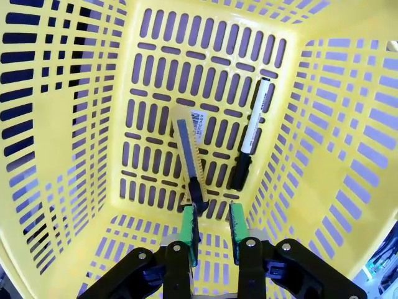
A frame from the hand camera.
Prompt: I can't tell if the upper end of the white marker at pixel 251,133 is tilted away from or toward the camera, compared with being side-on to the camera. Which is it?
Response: toward

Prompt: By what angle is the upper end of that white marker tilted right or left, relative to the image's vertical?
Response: right by 15 degrees

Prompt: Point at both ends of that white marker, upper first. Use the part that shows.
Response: 265,77 and 235,189

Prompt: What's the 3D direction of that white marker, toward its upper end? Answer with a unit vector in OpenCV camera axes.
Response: (0.20, -0.92, -0.34)

